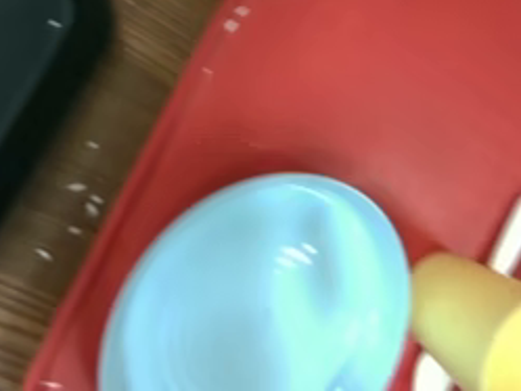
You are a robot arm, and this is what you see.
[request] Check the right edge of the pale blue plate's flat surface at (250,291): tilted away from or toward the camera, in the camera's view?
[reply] Away.
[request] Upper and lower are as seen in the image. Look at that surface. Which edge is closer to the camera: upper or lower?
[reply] Upper.
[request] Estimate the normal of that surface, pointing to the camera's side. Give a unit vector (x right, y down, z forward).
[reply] [0.43, 0.36, -0.83]
